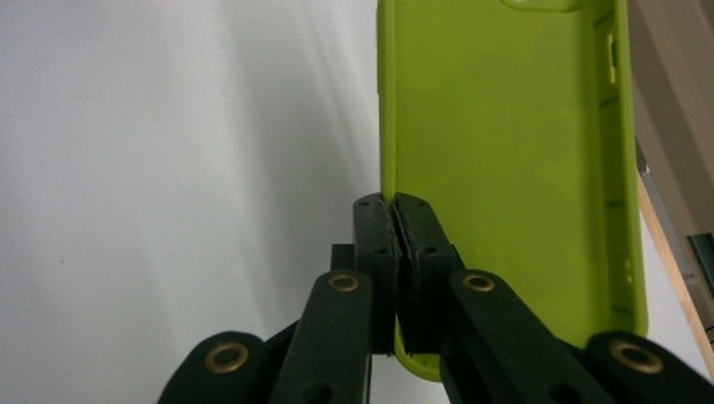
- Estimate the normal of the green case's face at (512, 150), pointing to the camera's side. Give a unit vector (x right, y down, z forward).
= [0.01, -0.05, -1.00]
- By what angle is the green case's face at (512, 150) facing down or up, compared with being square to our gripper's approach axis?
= 20° up
